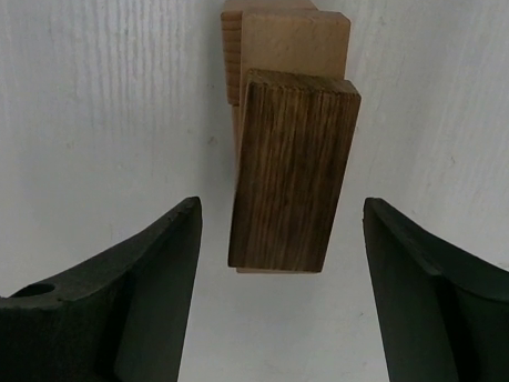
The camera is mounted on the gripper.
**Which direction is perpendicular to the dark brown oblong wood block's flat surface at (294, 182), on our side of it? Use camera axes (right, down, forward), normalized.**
x=0.01, y=0.52, z=-0.85

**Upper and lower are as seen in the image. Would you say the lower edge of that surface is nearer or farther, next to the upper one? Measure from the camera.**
farther

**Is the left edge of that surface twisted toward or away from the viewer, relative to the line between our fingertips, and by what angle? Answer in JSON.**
{"direction": "toward", "degrees": 4}

